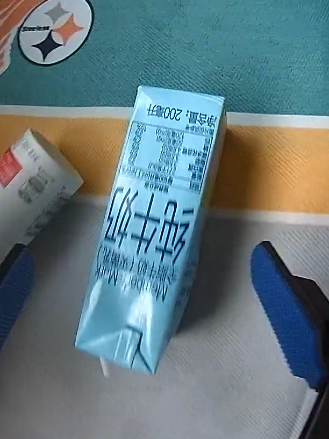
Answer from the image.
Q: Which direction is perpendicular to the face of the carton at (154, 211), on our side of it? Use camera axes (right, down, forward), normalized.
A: [-0.20, 0.00, -0.98]
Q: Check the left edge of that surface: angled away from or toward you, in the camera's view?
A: away
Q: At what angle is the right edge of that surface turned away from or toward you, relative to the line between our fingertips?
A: toward by 16 degrees
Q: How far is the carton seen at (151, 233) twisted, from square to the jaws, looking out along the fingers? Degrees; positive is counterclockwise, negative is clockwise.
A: -13
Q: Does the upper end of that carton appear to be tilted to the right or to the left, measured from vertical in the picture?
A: right
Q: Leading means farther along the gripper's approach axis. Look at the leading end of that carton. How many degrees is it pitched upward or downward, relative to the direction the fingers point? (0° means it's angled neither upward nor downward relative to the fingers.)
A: up by 70 degrees
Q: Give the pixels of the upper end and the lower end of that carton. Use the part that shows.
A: (182, 87) and (116, 377)
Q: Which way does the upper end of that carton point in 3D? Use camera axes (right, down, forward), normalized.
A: [0.22, -0.97, -0.06]
